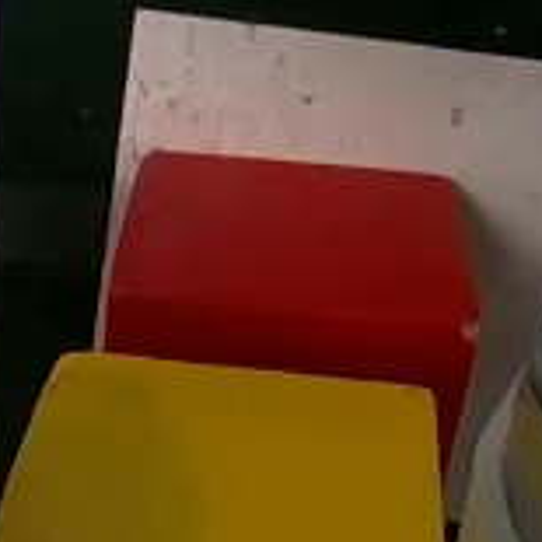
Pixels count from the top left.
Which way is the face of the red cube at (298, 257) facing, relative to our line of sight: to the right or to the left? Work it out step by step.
Normal (right, down, forward): [0.10, -0.88, -0.47]
Result: To the right
